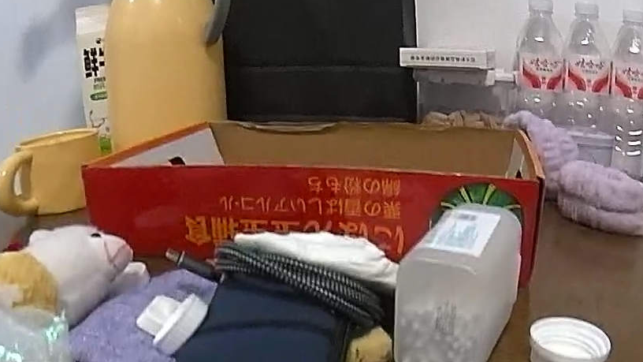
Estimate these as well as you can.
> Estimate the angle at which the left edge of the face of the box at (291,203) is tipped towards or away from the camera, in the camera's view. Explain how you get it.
Normal (right, down, forward): [-0.25, 0.26, -0.93]
Result: 18 degrees away from the camera
